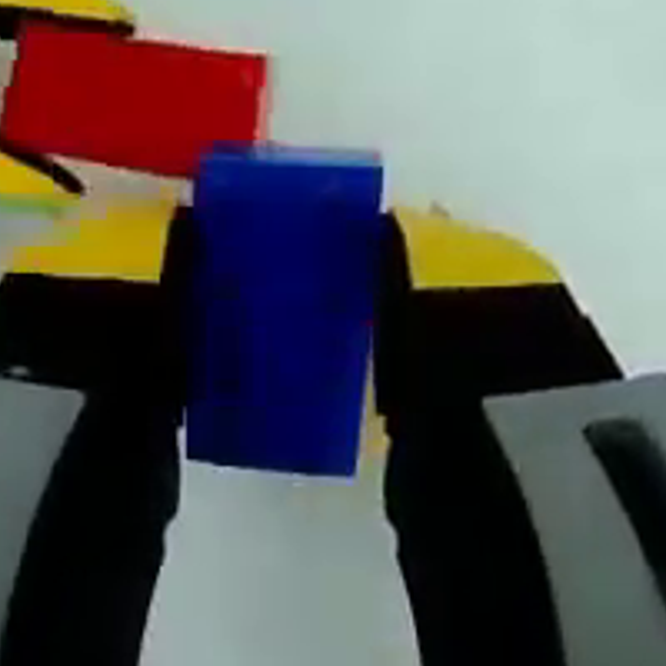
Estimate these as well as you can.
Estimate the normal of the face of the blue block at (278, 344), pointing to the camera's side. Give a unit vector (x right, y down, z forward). [-0.06, 0.43, -0.90]
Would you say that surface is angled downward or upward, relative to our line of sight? down
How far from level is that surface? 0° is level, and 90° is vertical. 32°
